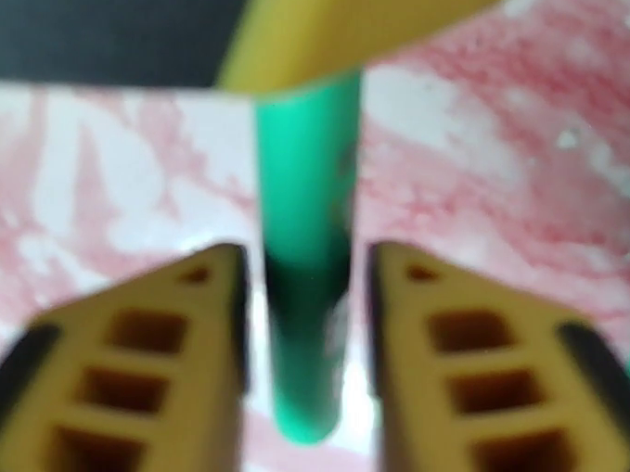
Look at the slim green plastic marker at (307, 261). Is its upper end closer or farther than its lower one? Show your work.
Ends: upper (308, 70); lower (306, 443)
Axis, lower to upper (right, down, forward): [0.01, -0.77, -0.64]
Result: Closer.

